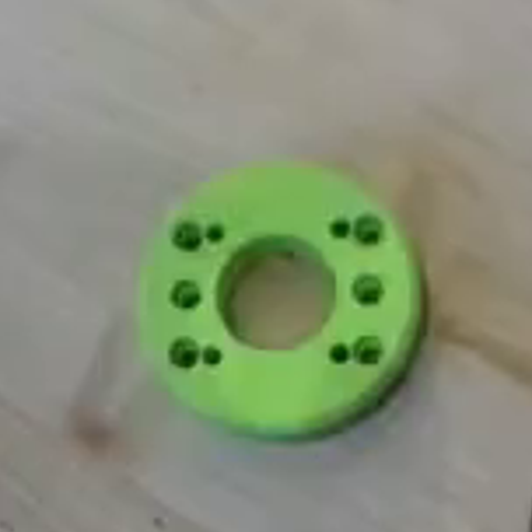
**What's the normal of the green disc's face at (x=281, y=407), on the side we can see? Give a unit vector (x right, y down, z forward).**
[-0.15, -0.30, -0.94]

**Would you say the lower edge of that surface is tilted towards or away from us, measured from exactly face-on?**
towards

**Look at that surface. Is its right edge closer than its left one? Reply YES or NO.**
YES

